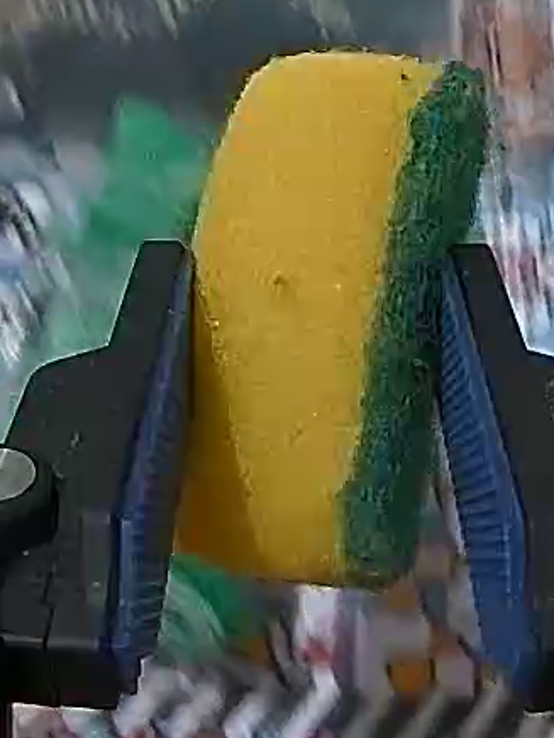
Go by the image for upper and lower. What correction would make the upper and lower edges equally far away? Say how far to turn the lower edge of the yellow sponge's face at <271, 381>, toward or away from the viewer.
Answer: Turn it 5 deg away from the viewer.
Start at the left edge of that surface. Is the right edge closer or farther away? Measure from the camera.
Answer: Closer.
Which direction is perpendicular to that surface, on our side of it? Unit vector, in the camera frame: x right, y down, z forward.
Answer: [-0.34, -0.10, -0.93]
